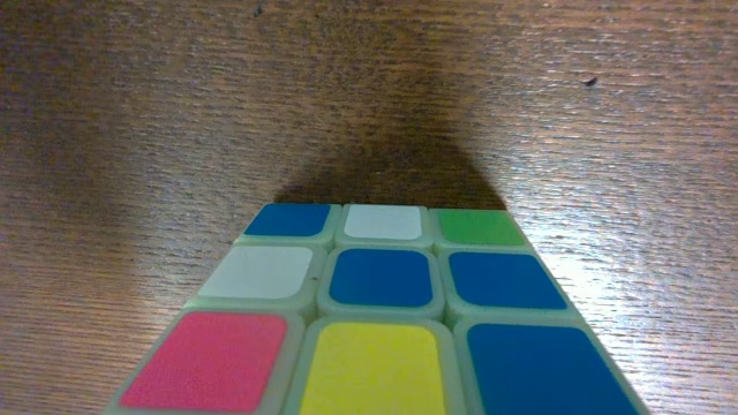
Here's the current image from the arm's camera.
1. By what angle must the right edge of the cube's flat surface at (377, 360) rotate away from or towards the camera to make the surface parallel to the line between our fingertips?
Turn it away from the camera by 1 deg.
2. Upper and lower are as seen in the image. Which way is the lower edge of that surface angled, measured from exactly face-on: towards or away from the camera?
Towards the camera.
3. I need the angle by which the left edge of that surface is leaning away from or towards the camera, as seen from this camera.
Towards the camera by 1 deg.
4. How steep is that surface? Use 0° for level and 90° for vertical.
84 deg.
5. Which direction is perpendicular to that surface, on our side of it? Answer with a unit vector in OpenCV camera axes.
x=-0.01, y=-0.87, z=-0.49
